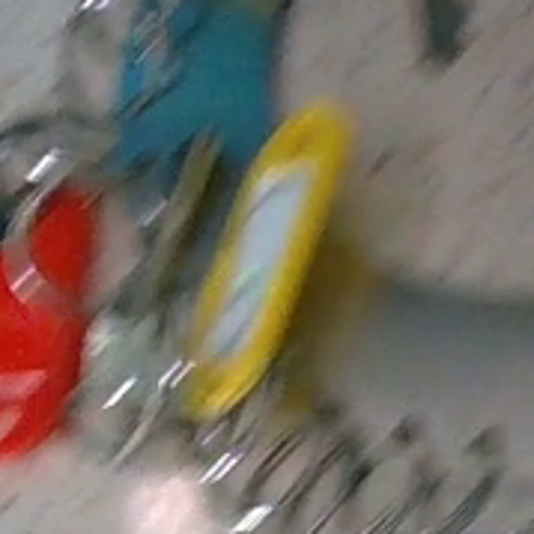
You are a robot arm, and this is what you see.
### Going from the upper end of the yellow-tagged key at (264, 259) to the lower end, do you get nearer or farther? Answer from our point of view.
nearer

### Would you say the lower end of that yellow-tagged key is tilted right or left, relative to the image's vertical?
left

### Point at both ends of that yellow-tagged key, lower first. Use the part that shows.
(207, 418) and (320, 100)

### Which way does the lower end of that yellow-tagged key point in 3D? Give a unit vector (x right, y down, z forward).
x=-0.33, y=0.92, z=-0.22

